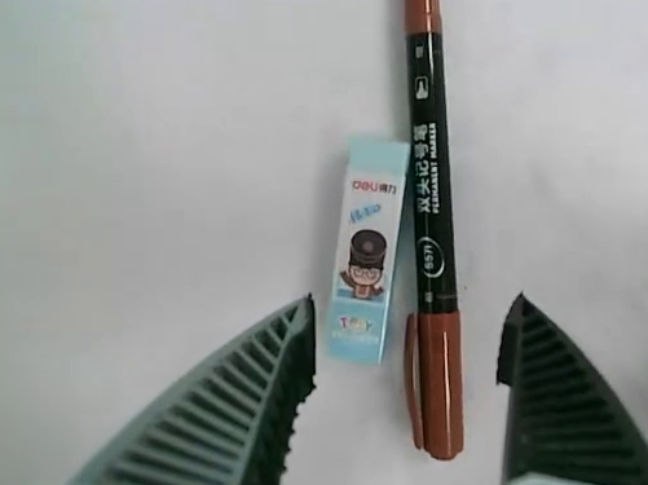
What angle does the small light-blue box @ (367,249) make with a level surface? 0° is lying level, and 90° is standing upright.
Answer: 1°
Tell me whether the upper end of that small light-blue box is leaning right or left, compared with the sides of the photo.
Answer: Right
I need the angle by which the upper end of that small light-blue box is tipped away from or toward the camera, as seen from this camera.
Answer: Toward the camera by 5°
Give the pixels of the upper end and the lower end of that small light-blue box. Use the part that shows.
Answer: (383,140) and (351,360)
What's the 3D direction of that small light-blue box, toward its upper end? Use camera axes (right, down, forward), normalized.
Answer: (0.14, -0.99, -0.09)
